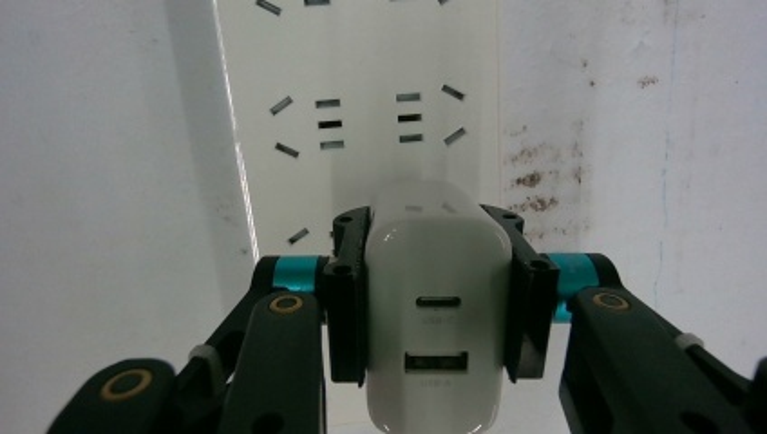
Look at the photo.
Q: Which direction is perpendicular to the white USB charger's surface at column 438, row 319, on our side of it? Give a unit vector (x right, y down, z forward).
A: [0.04, 0.20, -0.98]
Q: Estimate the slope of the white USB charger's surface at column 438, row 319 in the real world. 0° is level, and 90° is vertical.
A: 3 degrees
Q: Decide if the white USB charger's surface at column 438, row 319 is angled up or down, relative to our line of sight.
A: down
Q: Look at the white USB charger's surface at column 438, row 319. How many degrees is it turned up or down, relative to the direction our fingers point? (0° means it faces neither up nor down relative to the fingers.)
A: 6 degrees up
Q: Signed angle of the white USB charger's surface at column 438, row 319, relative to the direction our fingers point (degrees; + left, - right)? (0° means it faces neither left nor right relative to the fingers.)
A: -2
